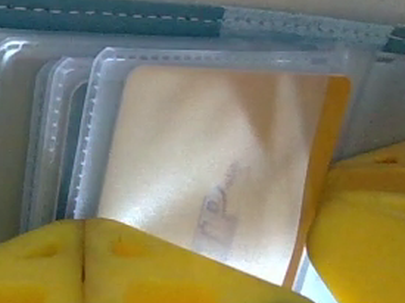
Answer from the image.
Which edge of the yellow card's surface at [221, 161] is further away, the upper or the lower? lower
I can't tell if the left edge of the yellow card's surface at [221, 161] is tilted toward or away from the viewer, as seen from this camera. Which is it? toward
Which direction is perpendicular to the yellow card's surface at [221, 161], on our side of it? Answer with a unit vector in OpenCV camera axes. (0.54, 0.41, -0.73)
